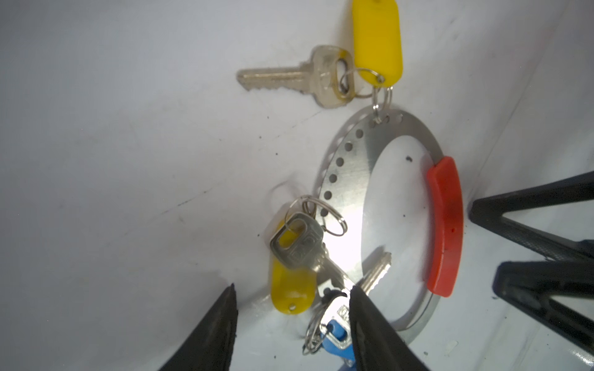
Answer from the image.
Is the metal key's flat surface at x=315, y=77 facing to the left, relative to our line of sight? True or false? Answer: false
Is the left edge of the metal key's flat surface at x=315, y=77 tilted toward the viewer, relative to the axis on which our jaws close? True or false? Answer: true
